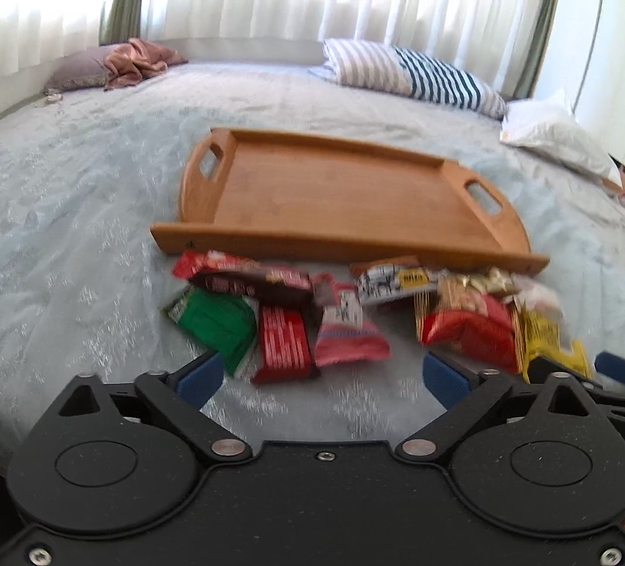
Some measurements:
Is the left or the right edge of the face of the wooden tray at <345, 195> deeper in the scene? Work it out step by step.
Normal (right, down, forward): x=0.14, y=-0.71, z=-0.69
Result: the right edge
